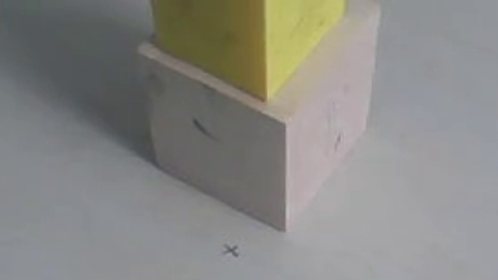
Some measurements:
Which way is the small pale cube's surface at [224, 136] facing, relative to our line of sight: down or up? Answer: down
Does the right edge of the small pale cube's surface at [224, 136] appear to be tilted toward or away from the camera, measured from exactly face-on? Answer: toward
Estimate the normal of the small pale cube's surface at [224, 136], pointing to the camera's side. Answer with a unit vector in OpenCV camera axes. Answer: x=-0.55, y=0.64, z=-0.54
